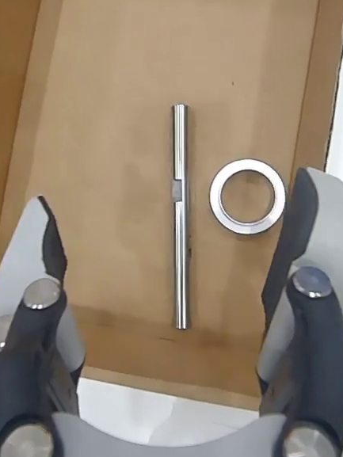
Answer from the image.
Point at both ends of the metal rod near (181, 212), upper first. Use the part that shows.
(179, 104) and (182, 329)

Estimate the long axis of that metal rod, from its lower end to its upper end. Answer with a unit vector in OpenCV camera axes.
(-0.02, -1.00, -0.05)

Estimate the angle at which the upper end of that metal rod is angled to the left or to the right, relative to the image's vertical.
1° to the left.

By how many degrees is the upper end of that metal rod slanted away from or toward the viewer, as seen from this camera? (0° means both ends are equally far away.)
1° toward the viewer.

